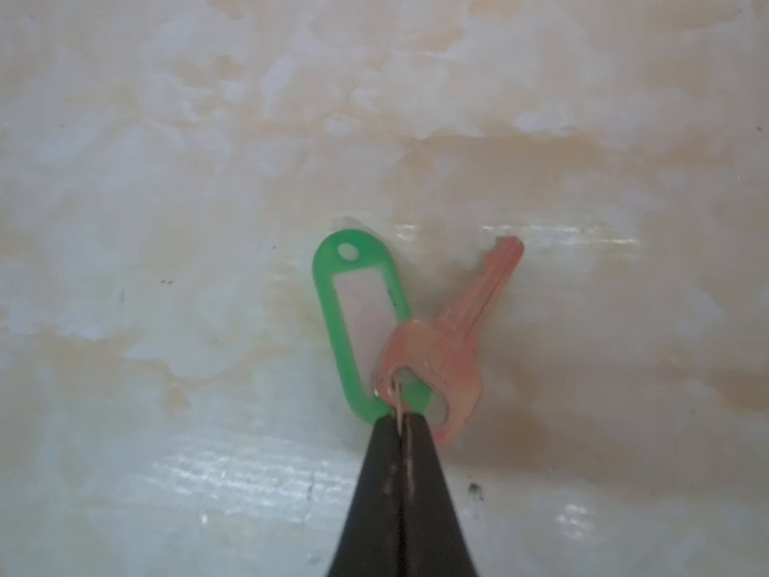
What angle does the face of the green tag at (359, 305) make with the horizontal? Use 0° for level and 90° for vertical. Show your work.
Normal (right, down, forward): x=-0.17, y=0.12, z=-0.98
Up: x=-0.14, y=0.14, z=-0.98
Result: 2°
